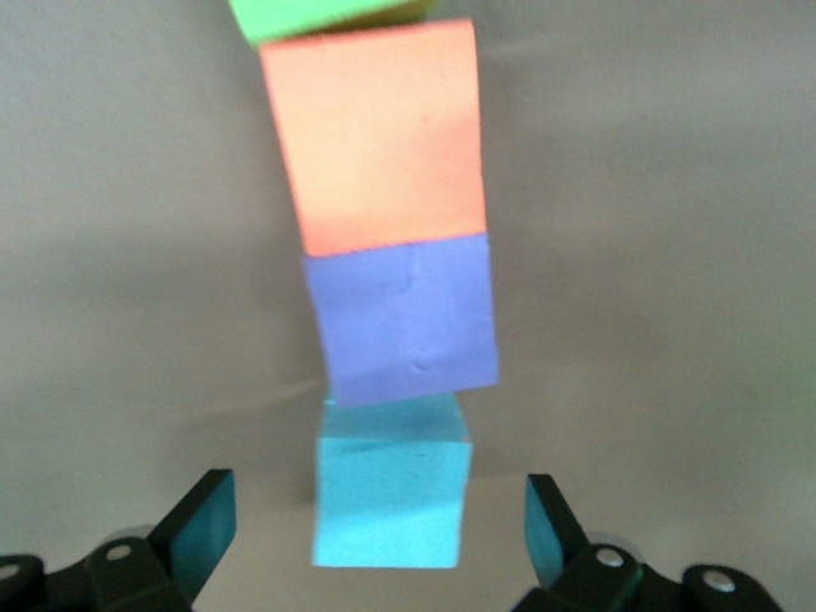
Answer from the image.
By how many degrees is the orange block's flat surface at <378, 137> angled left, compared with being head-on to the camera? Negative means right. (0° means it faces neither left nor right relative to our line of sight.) -3
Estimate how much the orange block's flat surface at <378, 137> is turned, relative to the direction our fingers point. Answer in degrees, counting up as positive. -22
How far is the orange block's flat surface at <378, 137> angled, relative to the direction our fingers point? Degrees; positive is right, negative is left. 6
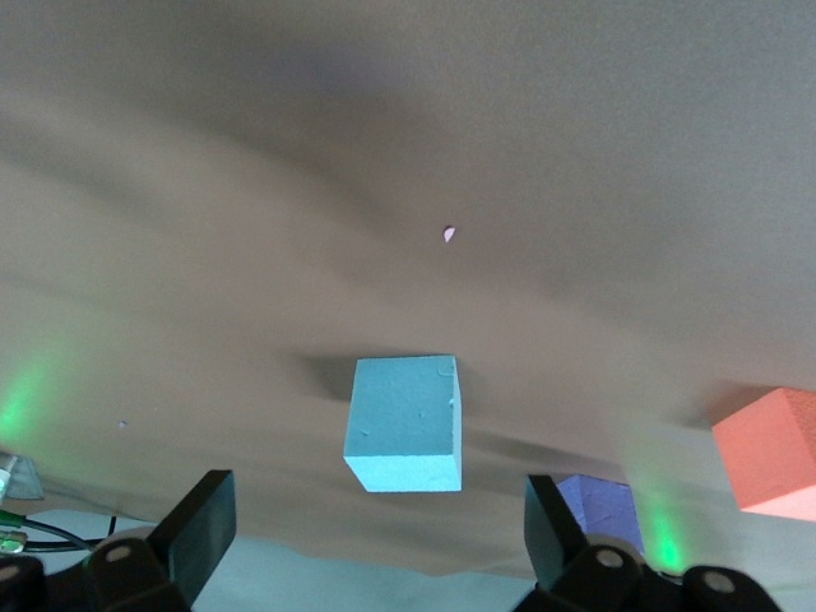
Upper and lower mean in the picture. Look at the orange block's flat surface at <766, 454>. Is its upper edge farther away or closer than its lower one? farther away
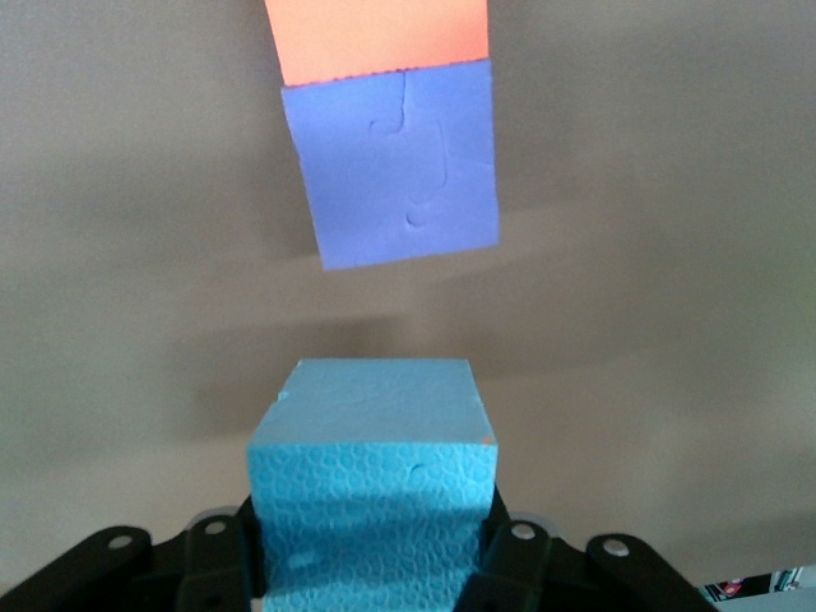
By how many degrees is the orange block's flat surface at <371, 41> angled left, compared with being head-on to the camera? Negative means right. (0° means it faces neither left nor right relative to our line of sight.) -2
